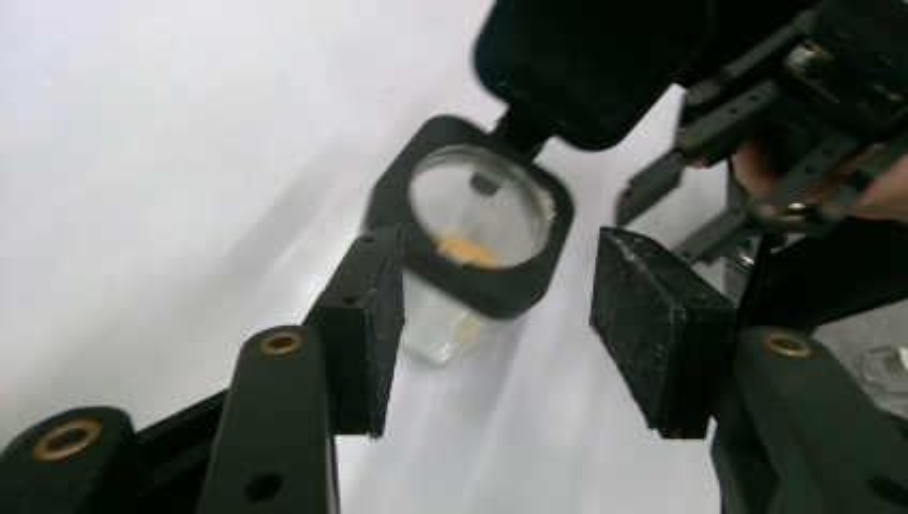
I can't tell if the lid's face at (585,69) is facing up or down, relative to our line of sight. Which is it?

down

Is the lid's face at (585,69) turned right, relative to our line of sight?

no

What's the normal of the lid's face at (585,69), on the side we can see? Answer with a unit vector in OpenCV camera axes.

(-0.38, 0.62, -0.69)

